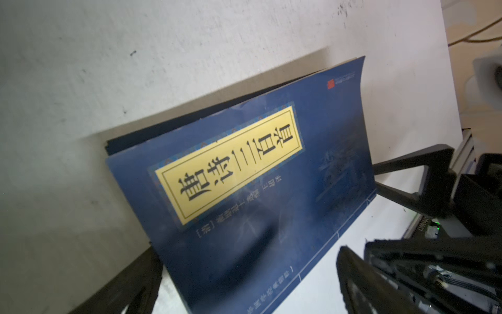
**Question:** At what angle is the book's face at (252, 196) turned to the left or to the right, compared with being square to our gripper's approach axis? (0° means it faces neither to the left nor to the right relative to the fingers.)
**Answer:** 29 degrees to the right

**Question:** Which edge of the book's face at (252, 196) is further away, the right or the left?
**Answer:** the right edge

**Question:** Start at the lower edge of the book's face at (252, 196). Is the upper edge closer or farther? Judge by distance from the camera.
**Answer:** closer

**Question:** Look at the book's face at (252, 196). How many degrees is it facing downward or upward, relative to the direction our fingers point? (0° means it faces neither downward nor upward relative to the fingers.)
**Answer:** 22 degrees upward

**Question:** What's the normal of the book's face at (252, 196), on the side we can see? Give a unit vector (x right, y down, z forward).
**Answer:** [0.46, 0.08, -0.88]

